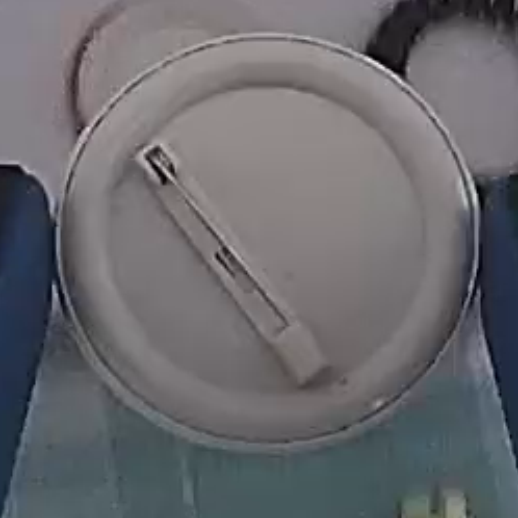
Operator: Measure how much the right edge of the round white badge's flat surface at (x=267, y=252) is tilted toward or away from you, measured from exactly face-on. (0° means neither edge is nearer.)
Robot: 3° toward.
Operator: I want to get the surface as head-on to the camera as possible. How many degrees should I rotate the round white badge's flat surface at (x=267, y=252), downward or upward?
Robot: Turn it 8° down.
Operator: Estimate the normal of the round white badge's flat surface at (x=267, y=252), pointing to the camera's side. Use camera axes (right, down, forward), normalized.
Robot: x=-0.05, y=-0.13, z=-0.99
